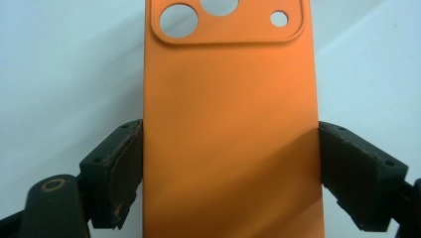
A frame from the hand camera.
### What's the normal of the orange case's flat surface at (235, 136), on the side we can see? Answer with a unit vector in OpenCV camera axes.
x=0.02, y=-0.07, z=-1.00

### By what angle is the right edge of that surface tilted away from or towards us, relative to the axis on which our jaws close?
away by 1 degree

